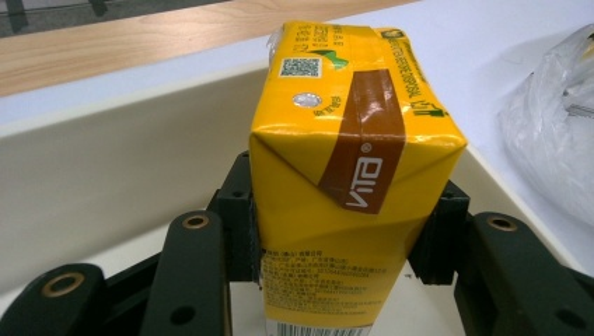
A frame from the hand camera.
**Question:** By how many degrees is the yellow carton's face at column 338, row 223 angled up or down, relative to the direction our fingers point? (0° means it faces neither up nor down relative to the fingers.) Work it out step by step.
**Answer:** Normal (right, down, forward): x=-0.04, y=0.59, z=-0.81
Fingers: x=0.00, y=-0.30, z=0.95
Result: Down by 18 degrees

